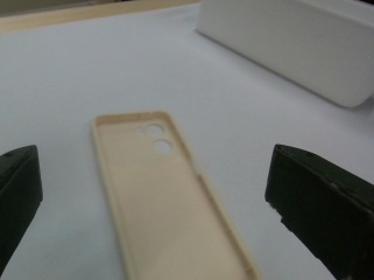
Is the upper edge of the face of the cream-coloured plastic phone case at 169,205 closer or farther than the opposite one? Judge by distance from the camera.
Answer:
farther
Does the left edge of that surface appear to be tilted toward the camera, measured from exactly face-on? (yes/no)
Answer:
yes
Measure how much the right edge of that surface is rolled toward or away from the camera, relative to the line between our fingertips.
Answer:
away from the camera by 8°
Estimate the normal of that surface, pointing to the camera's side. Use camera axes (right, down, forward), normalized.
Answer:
x=0.30, y=-0.68, z=-0.66
